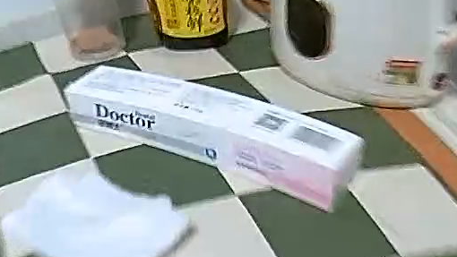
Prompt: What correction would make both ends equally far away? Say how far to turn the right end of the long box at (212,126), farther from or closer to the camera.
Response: Turn it 28° farther from the camera.

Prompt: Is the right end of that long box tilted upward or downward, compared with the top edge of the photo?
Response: Down.

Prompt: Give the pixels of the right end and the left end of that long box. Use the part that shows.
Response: (352,184) and (65,87)

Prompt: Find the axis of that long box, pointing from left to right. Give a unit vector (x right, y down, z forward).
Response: x=0.86, y=0.29, z=-0.42

